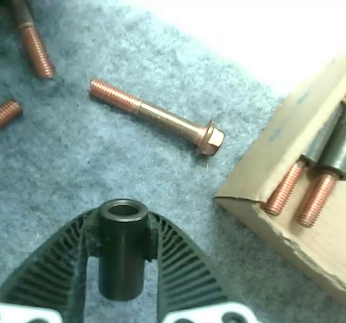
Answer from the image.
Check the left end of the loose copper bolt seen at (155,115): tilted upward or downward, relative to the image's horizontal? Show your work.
Ends: left (89,84); right (221,145)
Result: Up
